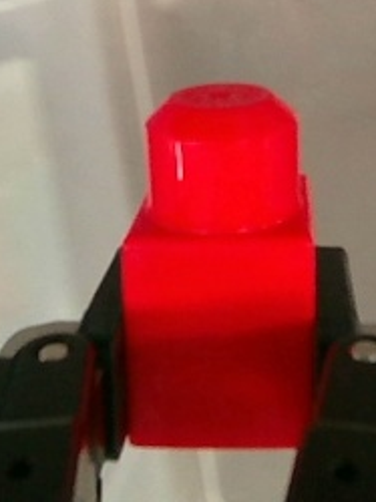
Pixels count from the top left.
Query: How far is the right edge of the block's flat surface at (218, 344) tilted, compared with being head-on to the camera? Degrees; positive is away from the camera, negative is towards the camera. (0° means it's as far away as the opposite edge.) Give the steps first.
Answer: Normal (right, down, forward): x=-0.16, y=0.34, z=-0.93
Result: -8
